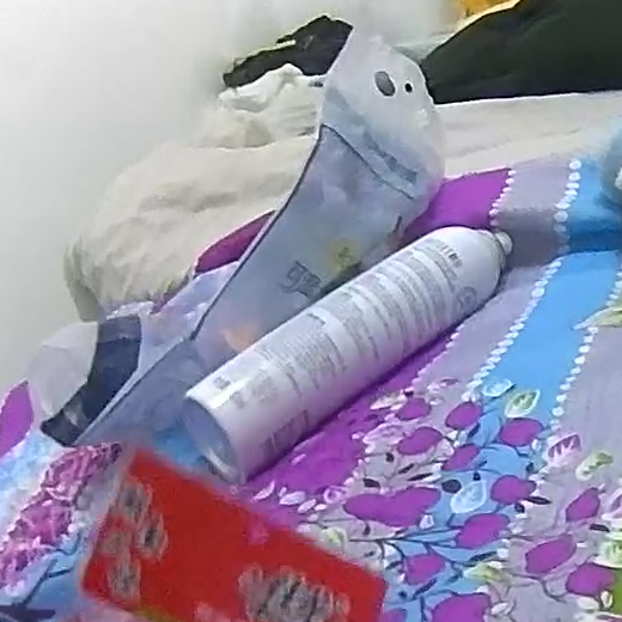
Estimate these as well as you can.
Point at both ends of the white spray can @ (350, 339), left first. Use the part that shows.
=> (201, 454) and (508, 236)
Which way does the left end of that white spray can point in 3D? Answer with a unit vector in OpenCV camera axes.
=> [-0.75, 0.48, -0.45]
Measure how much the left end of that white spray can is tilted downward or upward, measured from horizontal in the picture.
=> Down by 35 degrees.
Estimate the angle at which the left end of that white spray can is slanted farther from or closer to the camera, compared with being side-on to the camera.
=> Closer by 29 degrees.
